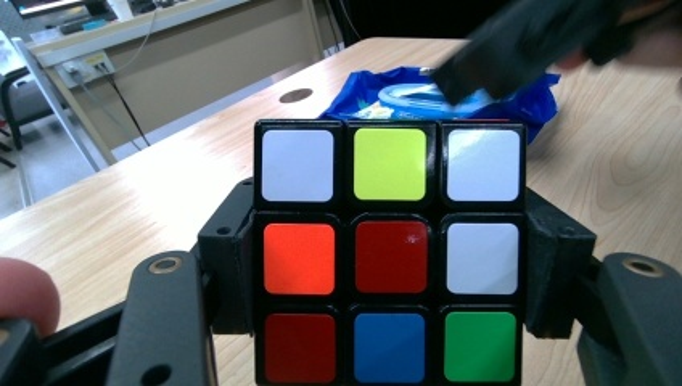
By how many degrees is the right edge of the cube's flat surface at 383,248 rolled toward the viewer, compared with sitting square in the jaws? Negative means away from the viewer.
3

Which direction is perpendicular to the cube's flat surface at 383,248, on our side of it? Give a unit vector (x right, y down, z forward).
x=-0.05, y=-0.02, z=-1.00

